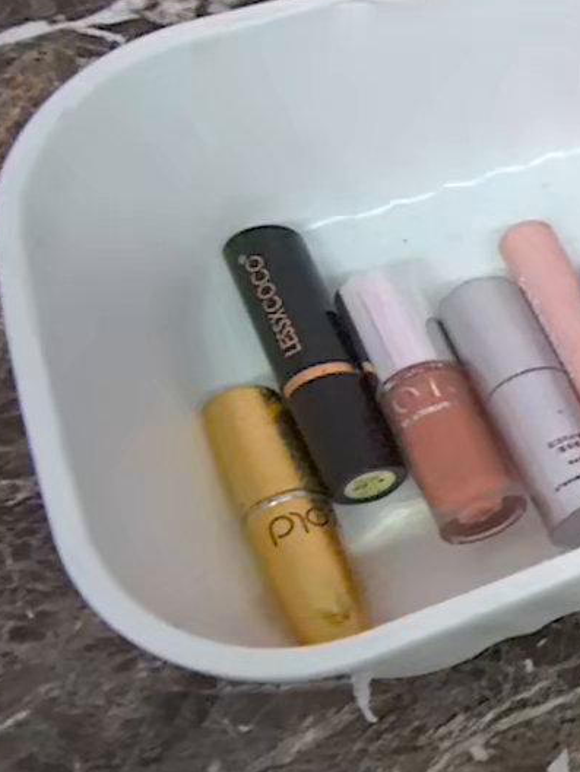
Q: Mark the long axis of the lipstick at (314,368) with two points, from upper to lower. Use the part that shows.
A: (252,227) and (373,499)
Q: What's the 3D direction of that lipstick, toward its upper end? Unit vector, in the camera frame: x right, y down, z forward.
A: x=-0.29, y=-0.81, z=0.50
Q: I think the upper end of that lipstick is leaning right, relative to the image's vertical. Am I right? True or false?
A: false
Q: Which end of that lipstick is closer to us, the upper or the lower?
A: lower
